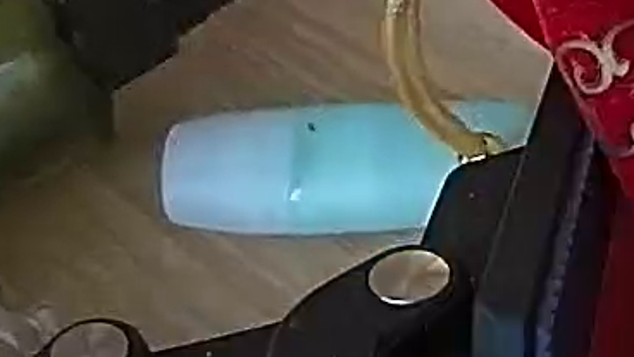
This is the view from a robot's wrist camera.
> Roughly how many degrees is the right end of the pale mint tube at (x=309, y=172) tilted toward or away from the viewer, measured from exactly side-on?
Toward by 22 deg.
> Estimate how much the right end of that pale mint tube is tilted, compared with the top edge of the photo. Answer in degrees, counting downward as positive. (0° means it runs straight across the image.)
-2
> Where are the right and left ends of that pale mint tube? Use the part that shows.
(x=459, y=164) and (x=160, y=176)
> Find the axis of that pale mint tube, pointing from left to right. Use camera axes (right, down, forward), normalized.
(0.93, -0.06, -0.37)
